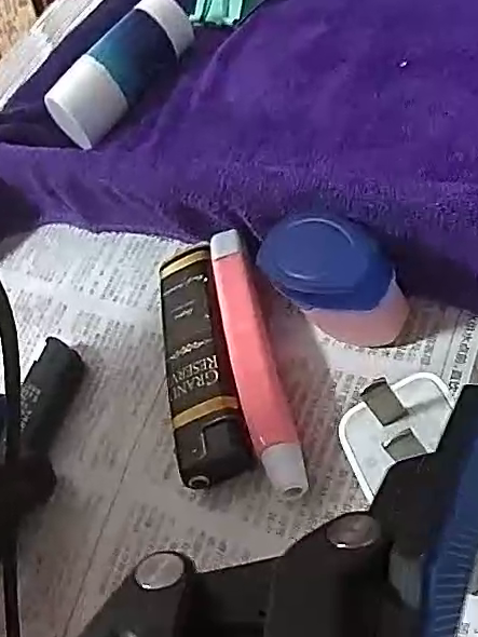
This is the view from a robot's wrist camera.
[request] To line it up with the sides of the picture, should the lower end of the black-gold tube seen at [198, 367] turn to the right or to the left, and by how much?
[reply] turn it to the left by 10°
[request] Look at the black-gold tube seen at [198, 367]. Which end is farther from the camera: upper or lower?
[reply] the upper end
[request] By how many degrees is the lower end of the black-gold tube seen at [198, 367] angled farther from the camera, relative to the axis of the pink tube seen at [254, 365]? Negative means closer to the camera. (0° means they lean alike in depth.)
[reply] -1
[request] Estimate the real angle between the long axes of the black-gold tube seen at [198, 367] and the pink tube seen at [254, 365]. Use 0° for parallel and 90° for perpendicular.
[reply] 1°
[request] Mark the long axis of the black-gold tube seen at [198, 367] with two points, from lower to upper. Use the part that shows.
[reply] [224, 486] and [181, 246]
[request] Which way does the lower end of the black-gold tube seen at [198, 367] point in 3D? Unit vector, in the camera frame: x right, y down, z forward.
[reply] (0.16, 0.76, -0.63)
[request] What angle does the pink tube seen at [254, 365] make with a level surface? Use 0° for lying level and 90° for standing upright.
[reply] 2°
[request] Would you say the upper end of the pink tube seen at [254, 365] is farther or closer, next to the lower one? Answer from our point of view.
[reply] farther
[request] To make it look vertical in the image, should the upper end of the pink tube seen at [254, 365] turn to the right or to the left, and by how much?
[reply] turn it to the right by 15°
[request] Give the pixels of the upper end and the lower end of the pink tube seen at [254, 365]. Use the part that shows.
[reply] [224, 232] and [294, 497]
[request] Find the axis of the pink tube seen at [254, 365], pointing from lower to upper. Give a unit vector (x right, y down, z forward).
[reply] (-0.18, -0.77, 0.61)
